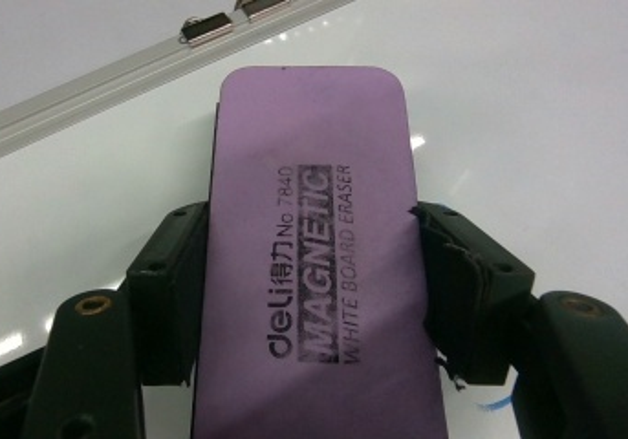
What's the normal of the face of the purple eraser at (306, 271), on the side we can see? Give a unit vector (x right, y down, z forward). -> [0.07, -0.36, -0.93]
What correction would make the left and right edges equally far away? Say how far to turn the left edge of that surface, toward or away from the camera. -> Turn it 3 deg away from the camera
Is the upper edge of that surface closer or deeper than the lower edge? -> Deeper
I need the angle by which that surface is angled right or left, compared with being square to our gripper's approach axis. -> 2 deg left
